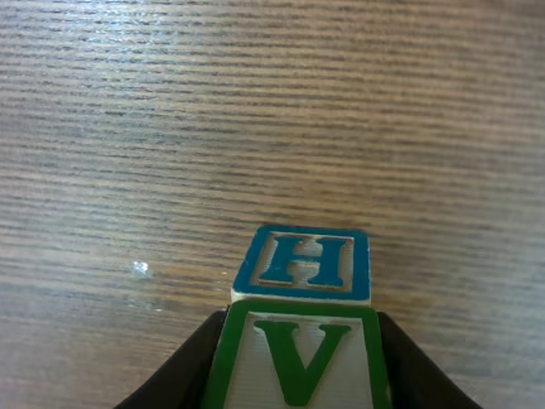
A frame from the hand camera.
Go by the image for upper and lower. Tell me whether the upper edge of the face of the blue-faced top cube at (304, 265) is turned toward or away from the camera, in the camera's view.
away
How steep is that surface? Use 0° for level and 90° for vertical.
89 degrees
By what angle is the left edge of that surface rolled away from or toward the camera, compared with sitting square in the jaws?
0 degrees
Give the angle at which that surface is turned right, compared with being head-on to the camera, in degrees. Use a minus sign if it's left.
0
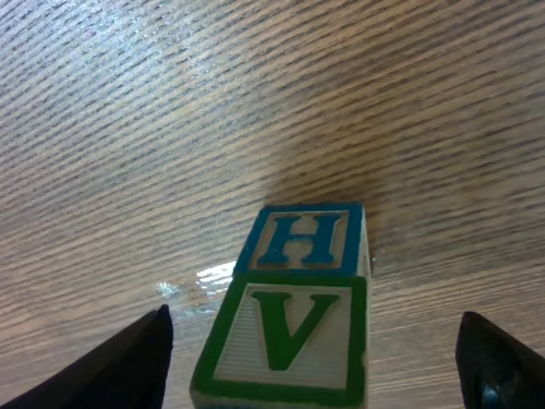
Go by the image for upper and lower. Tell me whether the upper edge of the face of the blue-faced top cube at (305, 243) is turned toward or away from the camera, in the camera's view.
away
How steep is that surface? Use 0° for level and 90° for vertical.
90 degrees
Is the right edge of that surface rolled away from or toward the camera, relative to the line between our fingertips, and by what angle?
7 degrees toward
